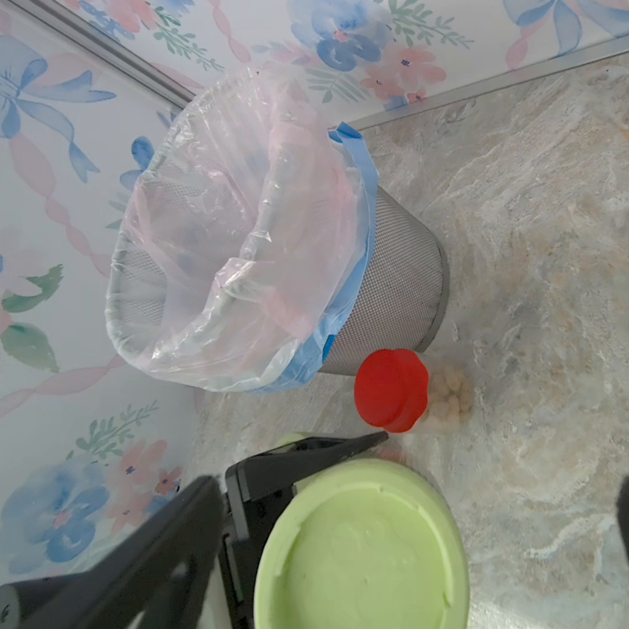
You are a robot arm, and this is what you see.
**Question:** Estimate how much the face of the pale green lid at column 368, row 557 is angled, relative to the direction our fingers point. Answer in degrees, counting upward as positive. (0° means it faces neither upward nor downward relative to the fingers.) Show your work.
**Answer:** Normal (right, down, forward): x=-0.38, y=-0.15, z=-0.91
Fingers: x=0.23, y=-0.54, z=0.81
Result: 41

